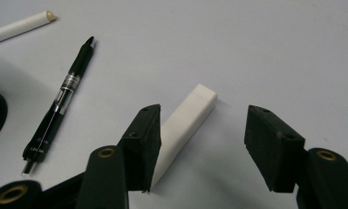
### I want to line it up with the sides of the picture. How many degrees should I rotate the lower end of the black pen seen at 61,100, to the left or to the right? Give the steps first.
Ends: lower 24,173; upper 93,37
Result: turn it right by 27°

